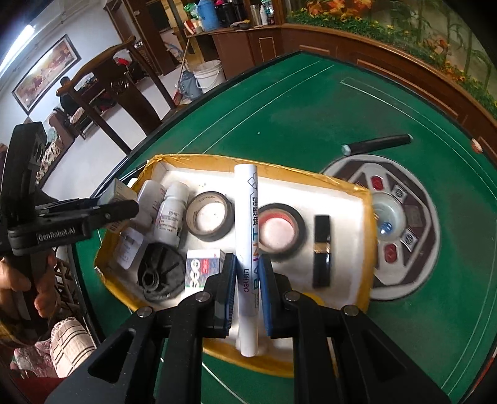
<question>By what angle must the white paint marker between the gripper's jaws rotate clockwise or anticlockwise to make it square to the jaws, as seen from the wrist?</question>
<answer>turn it clockwise by 1°</answer>
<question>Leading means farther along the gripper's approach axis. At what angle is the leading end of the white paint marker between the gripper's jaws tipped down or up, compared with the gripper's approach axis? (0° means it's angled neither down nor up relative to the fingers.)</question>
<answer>up by 72°</answer>
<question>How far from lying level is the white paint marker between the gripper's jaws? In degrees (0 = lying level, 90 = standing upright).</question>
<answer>24°</answer>
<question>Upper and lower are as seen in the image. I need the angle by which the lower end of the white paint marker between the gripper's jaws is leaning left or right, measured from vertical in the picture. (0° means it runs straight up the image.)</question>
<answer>right by 1°</answer>
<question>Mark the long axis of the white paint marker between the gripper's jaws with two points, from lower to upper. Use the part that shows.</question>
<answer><250, 357> and <245, 163></answer>
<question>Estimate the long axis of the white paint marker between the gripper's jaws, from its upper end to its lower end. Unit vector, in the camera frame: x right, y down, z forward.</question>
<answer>[0.02, 1.00, -0.09]</answer>
